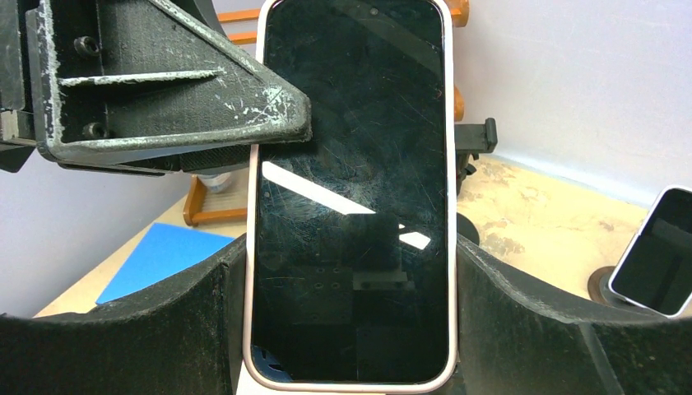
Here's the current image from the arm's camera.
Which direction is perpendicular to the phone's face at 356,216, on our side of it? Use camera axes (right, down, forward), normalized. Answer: x=-0.05, y=-0.14, z=-0.99
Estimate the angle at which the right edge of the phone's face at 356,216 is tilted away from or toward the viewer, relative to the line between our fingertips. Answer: 1 degree toward the viewer
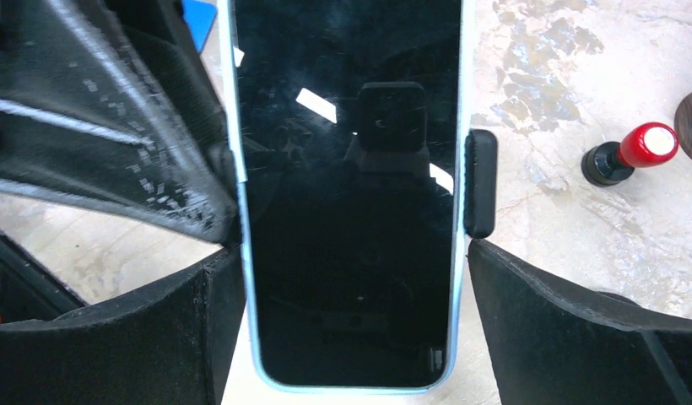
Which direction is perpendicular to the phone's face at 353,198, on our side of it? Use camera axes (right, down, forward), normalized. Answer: x=-0.05, y=0.20, z=-0.98
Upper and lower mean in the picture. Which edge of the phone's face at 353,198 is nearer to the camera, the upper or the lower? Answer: the upper edge
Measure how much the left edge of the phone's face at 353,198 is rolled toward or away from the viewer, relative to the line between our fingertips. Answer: 0 degrees
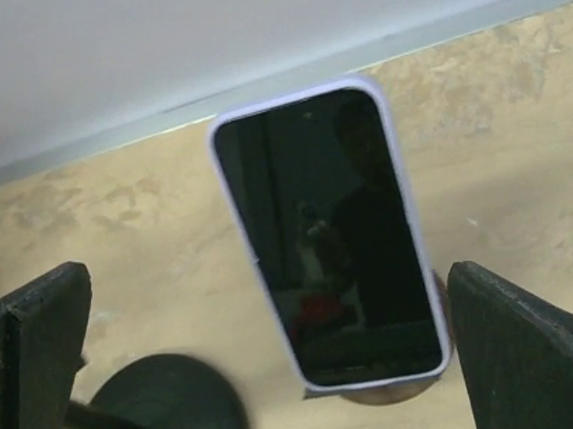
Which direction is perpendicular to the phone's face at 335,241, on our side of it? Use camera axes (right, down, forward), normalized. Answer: x=-0.11, y=0.48, z=-0.87
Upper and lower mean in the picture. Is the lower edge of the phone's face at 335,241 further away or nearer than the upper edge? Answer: further away
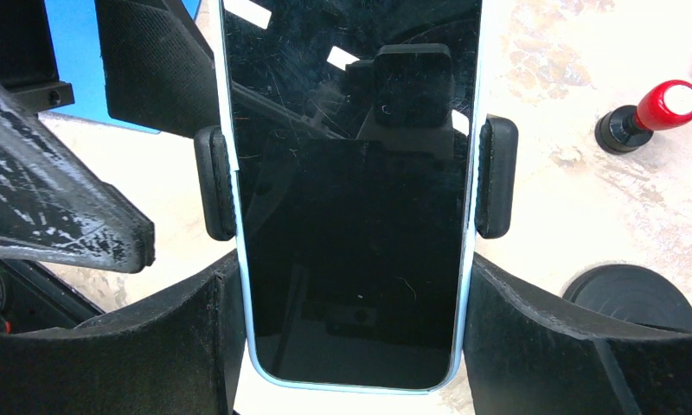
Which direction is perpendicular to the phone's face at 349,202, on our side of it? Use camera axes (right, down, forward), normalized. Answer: x=-0.12, y=0.27, z=-0.96
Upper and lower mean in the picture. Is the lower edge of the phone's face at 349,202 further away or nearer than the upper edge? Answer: further away
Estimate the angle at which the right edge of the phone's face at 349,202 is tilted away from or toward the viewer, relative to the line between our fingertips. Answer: 5 degrees toward the viewer
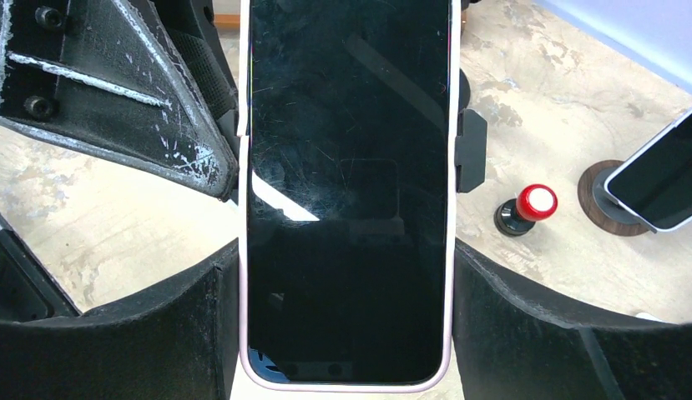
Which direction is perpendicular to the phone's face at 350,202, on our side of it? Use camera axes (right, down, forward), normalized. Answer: x=-0.03, y=-0.02, z=-1.00
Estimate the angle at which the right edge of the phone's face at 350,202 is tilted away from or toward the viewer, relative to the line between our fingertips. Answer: 1 degree toward the viewer
